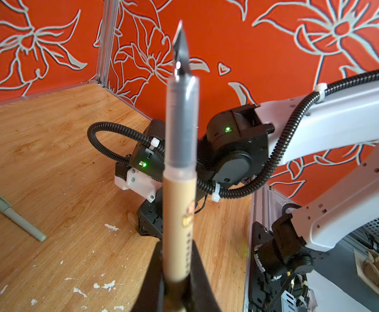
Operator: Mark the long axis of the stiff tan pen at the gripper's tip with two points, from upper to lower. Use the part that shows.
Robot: (183, 20) and (176, 311)
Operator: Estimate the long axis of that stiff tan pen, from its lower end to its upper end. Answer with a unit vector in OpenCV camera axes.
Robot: [0.04, -0.97, -0.23]
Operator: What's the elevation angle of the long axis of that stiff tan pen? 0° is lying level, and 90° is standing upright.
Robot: 55 deg
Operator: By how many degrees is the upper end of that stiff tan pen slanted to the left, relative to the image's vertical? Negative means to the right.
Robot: -1
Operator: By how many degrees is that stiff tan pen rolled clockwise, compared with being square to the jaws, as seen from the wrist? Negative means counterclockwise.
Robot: 1
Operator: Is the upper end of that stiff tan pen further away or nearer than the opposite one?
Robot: nearer
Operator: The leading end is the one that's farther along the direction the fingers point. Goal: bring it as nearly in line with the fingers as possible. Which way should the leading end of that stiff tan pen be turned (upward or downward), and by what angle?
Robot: turn it 75 deg downward
